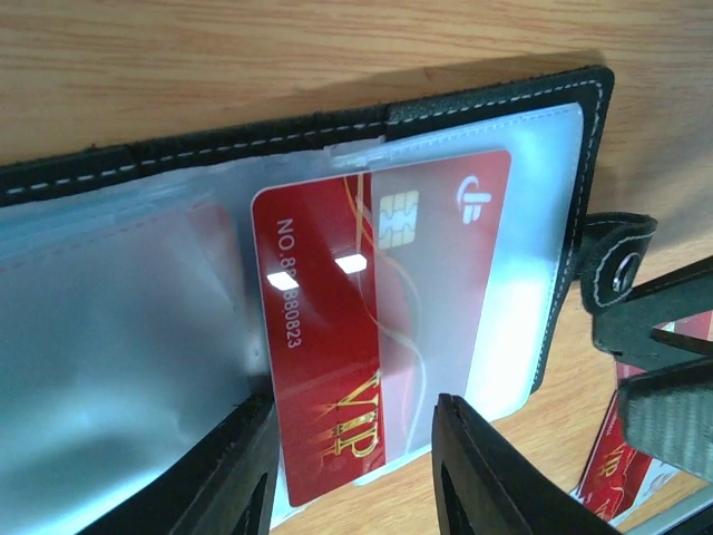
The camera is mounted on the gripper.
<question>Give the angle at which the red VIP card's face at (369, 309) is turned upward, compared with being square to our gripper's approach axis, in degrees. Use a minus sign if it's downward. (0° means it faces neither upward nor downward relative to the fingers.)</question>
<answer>-2</answer>
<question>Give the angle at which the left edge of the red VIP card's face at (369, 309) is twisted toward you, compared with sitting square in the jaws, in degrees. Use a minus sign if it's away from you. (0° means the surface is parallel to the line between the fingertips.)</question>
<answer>28</answer>
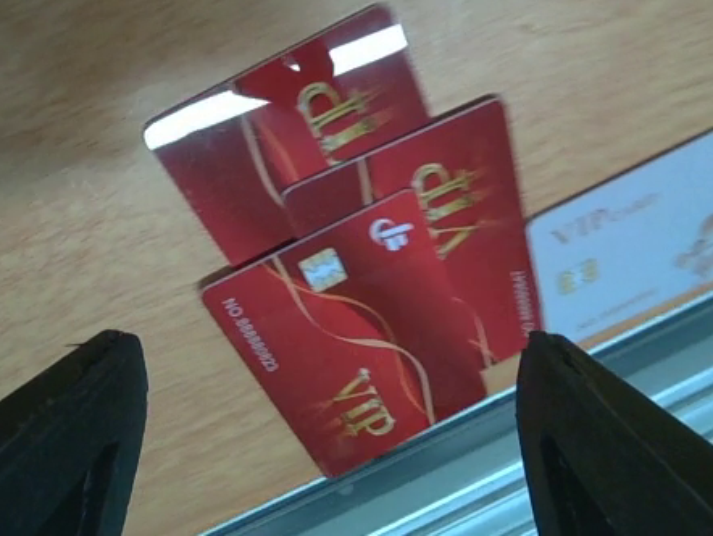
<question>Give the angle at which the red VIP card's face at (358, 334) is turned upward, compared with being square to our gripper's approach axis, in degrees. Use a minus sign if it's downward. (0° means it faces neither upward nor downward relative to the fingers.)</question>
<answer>-2</answer>
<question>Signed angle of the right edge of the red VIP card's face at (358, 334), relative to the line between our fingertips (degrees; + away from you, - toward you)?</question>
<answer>17</answer>
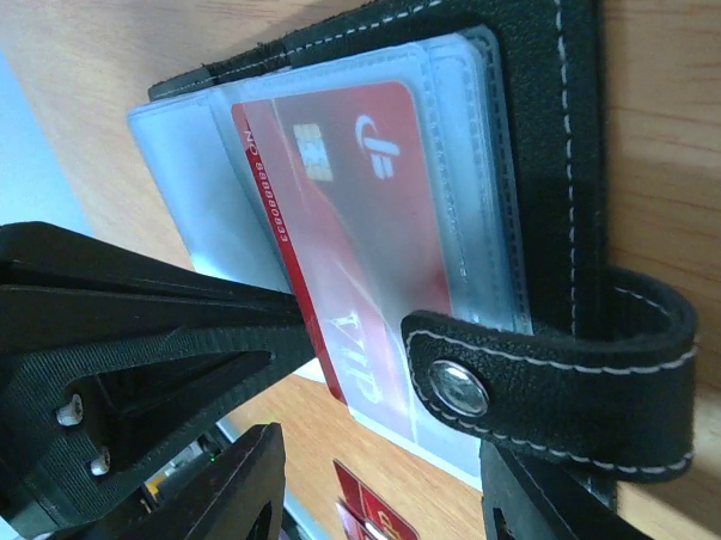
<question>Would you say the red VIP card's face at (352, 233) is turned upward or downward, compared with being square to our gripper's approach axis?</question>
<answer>Down.</answer>
